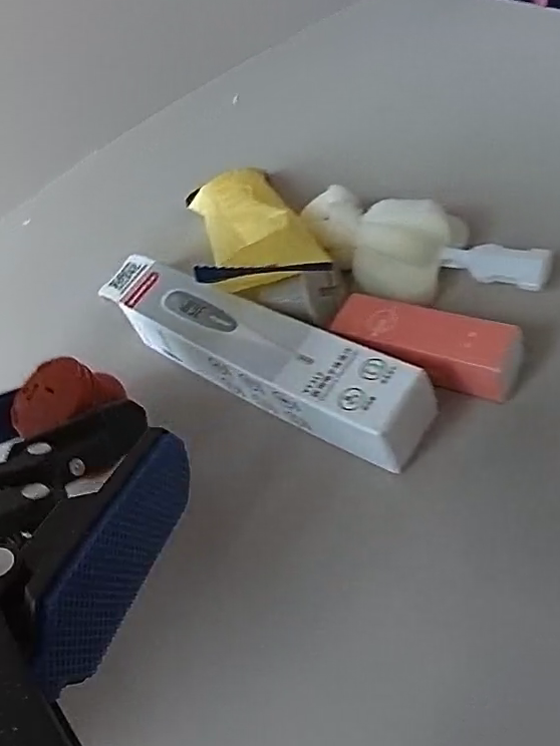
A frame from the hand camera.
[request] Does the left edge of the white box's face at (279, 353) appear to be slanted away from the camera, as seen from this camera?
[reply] yes
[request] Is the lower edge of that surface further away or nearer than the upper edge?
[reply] nearer
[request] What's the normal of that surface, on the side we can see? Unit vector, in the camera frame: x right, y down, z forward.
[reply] x=-0.38, y=-0.55, z=-0.75
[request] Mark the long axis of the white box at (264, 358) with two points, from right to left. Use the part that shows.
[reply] (427, 433) and (107, 276)
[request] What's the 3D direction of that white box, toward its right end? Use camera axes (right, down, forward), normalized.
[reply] x=0.72, y=0.35, z=-0.61
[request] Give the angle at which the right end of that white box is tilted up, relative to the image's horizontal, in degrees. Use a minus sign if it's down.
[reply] -26
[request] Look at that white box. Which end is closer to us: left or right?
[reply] the right end
